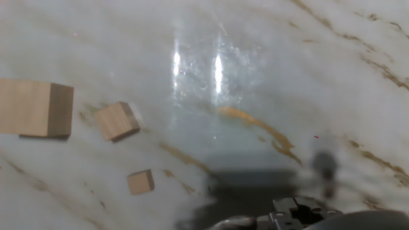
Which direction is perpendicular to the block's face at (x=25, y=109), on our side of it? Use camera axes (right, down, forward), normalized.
(-0.04, -0.01, -1.00)
